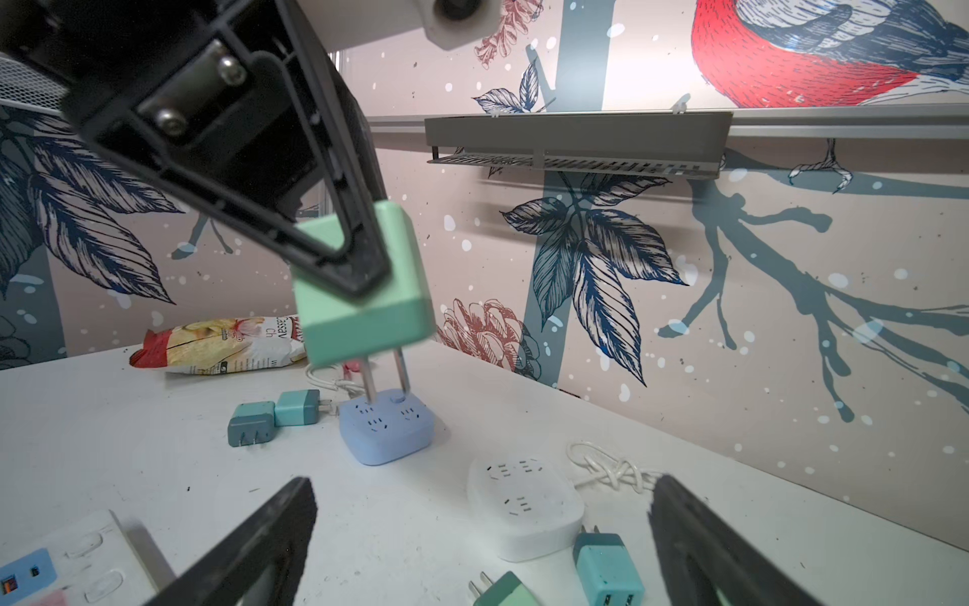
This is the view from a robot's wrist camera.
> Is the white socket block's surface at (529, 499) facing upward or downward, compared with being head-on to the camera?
upward
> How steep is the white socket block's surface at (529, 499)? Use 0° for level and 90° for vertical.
0°
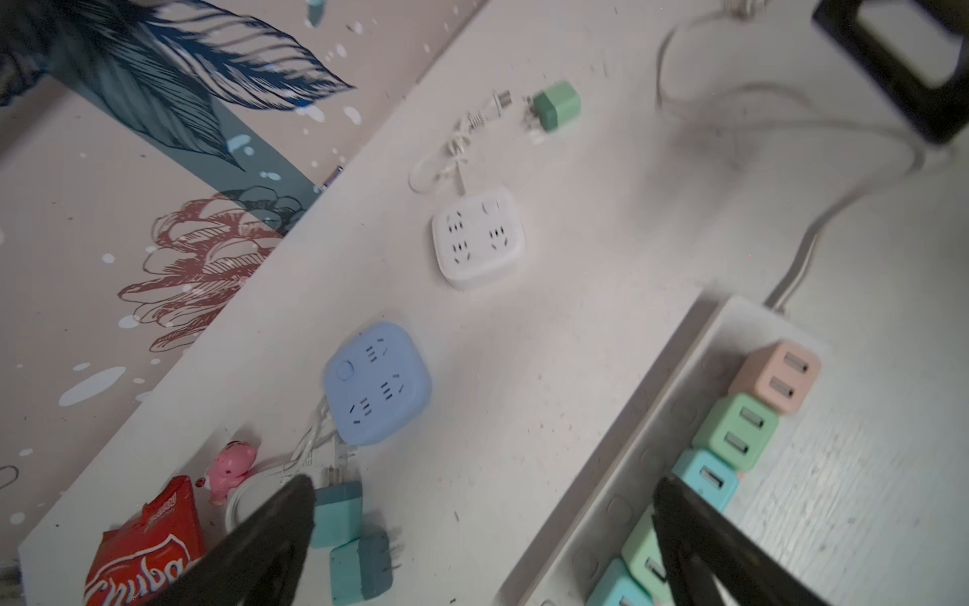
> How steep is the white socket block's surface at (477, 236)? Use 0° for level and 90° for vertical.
0°
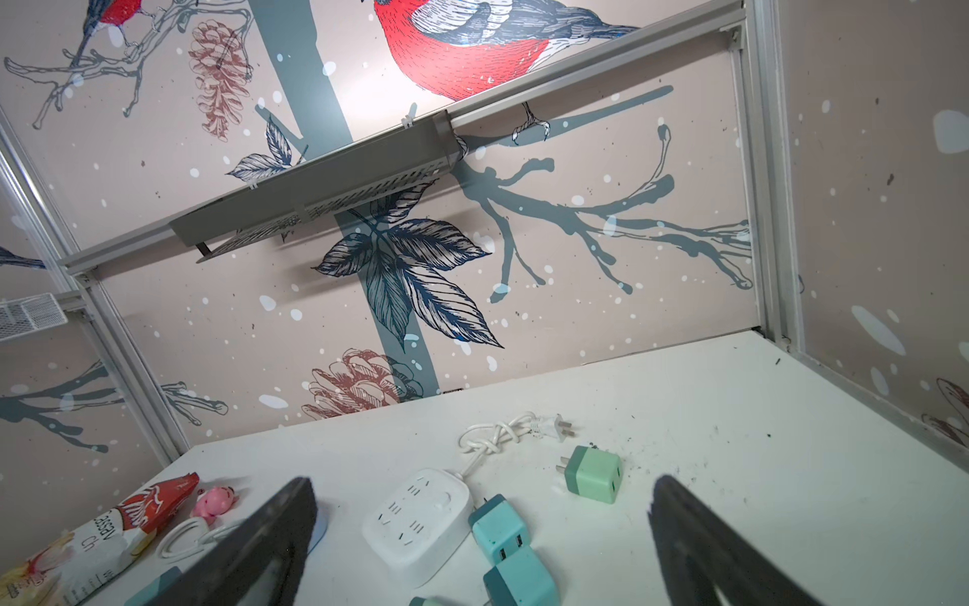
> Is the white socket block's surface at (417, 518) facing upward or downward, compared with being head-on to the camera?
upward
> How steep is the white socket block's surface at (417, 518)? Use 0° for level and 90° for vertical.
0°
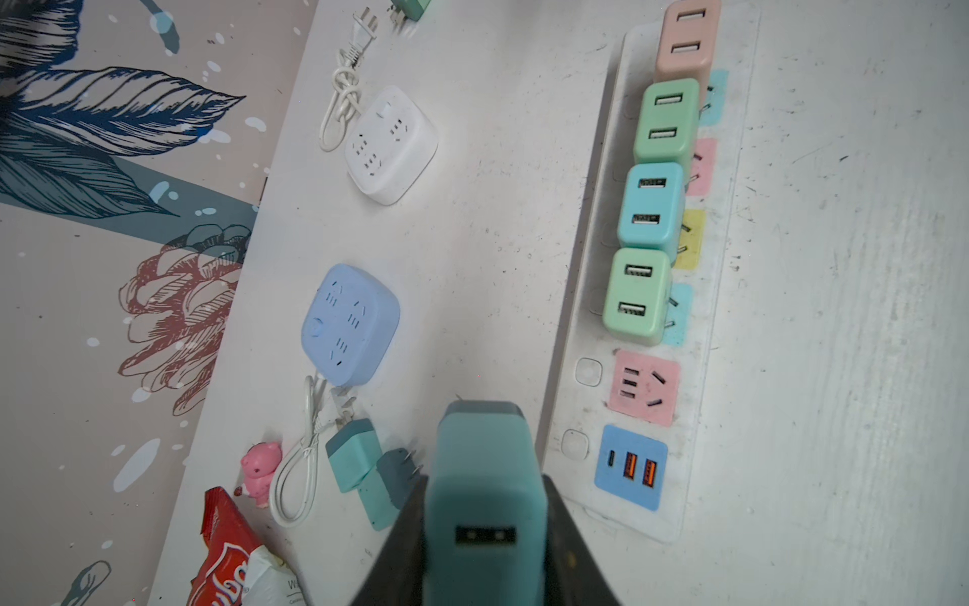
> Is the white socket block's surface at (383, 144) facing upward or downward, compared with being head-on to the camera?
upward
